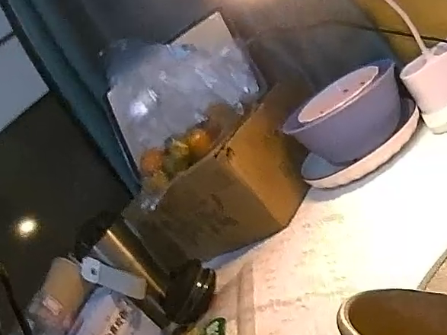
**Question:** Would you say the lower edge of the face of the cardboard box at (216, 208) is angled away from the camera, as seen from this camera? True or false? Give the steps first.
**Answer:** Normal (right, down, forward): x=-0.43, y=0.61, z=-0.67
Result: True.

